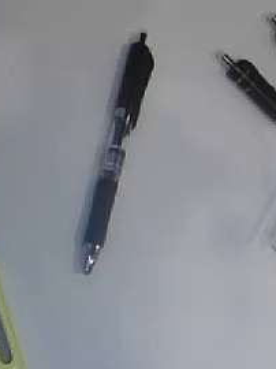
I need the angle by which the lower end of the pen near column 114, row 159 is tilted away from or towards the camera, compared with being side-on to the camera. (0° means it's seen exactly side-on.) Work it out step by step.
Ends: lower column 84, row 273; upper column 146, row 33
Axis, upper to lower (right, down, forward): x=-0.22, y=0.88, z=-0.42
Result: 27 degrees towards the camera
